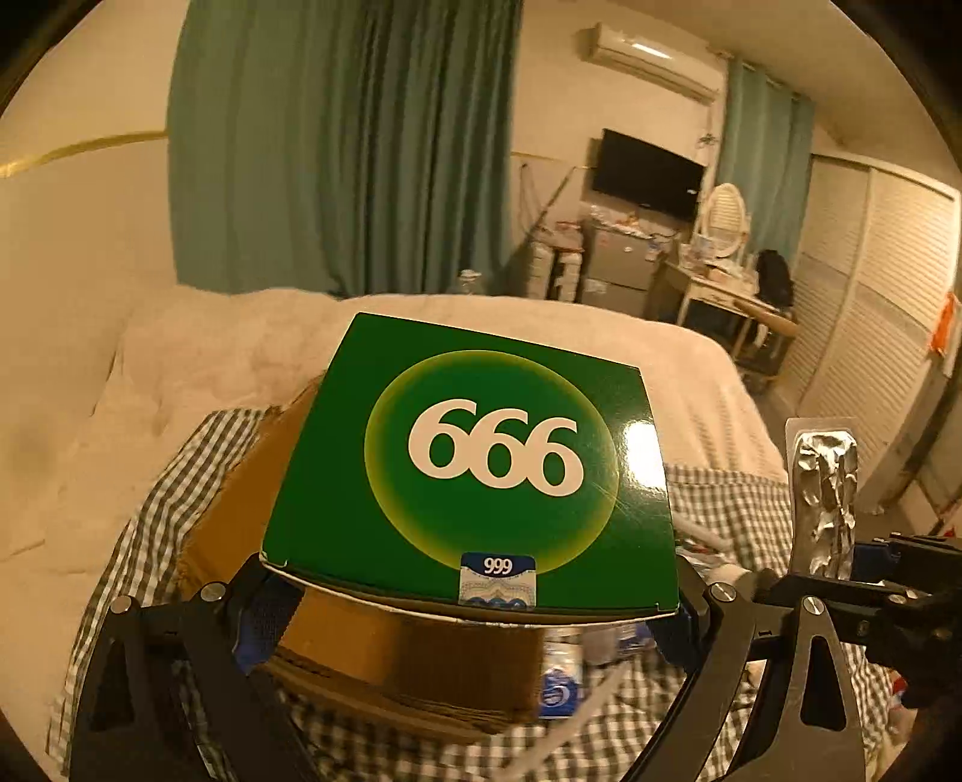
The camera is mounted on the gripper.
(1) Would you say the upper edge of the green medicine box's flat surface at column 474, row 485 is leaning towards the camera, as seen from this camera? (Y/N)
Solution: N
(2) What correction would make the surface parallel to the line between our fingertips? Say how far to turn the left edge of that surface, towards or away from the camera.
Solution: turn it away from the camera by 8 deg
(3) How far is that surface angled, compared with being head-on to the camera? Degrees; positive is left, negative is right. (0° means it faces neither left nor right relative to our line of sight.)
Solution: -10
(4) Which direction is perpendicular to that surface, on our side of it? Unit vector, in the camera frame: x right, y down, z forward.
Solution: [0.18, -0.60, -0.78]
